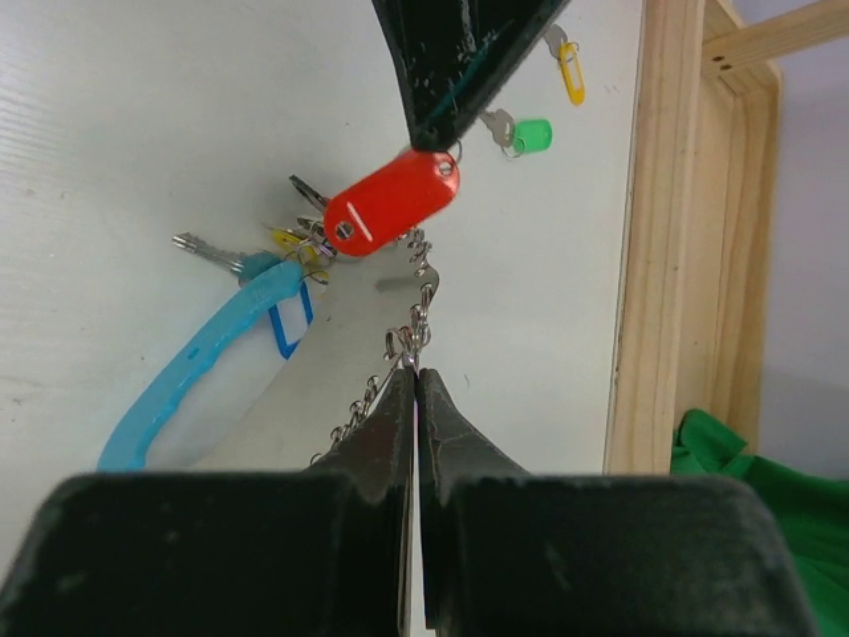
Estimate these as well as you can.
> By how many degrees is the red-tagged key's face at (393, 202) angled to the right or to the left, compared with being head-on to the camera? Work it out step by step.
Normal (right, down, forward): x=0.05, y=0.24, z=-0.97
Result: 0 degrees
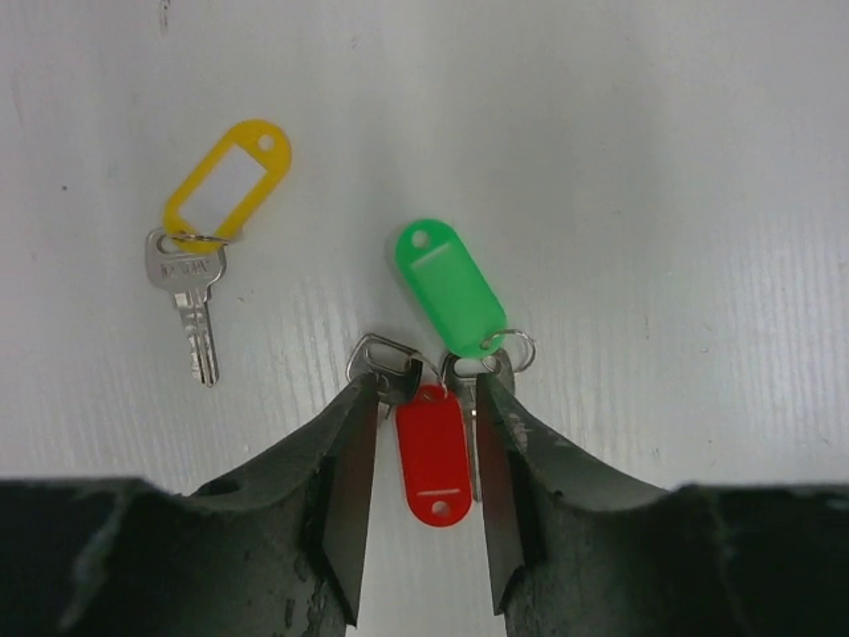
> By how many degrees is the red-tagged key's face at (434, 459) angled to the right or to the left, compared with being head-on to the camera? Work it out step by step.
Normal (right, down, forward): x=0.01, y=0.10, z=-1.00
Result: right by 2 degrees
